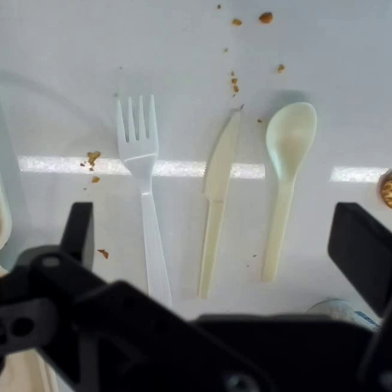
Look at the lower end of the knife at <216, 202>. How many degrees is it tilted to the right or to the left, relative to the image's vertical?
Left by 8 degrees

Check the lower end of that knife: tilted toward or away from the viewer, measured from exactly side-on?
Away

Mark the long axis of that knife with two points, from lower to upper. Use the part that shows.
<202, 298> and <229, 107>

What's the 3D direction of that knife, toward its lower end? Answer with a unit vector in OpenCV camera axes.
x=-0.11, y=0.91, z=0.39

